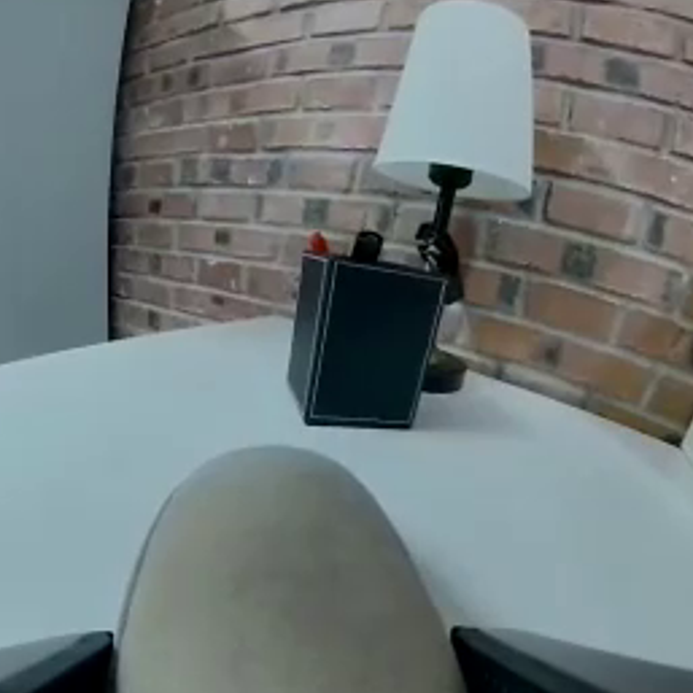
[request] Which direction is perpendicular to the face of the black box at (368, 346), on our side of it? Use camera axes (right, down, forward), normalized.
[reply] (0.28, 0.29, -0.91)
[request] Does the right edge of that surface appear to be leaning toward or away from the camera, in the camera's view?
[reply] away
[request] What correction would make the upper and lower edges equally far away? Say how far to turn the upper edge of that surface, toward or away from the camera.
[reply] turn it away from the camera by 18°
